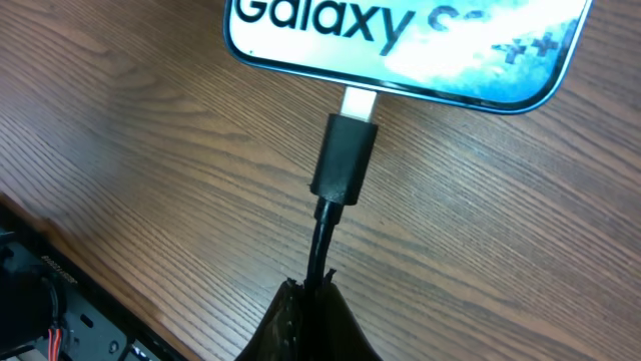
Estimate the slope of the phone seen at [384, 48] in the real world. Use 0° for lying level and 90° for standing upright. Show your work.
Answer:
Ends: right [569, 64]; left [224, 35]
Axis, left to right (right, down, forward): x=0.95, y=0.18, z=-0.24
Up: x=-0.20, y=-0.04, z=-0.98
Result: 2°.
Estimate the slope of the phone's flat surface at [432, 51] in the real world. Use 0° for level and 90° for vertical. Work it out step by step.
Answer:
Normal (right, down, forward): x=-0.27, y=0.18, z=-0.94
Up: x=-0.20, y=-0.04, z=-0.98
Result: 13°.
